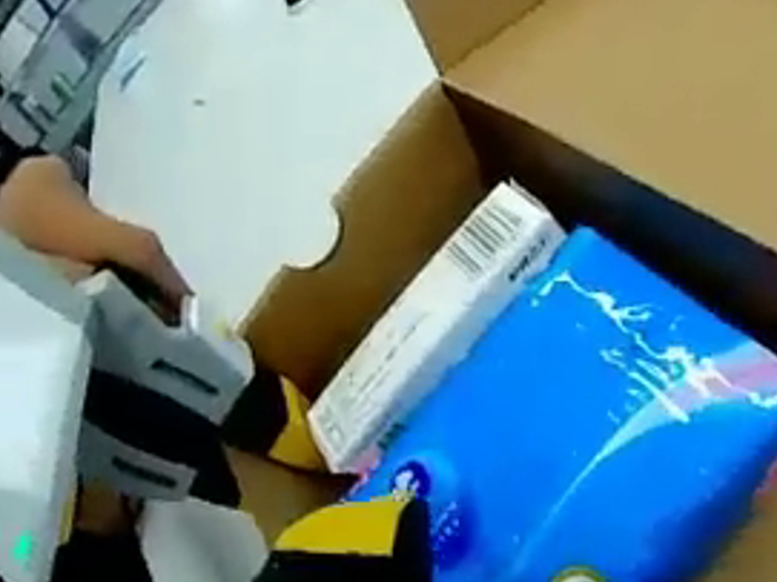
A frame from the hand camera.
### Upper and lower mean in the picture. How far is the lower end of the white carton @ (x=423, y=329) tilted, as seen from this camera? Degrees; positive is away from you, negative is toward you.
9

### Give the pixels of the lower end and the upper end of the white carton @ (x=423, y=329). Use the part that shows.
(x=317, y=459) and (x=535, y=202)

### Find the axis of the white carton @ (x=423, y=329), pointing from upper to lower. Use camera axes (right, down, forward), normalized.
[-0.66, 0.74, 0.13]

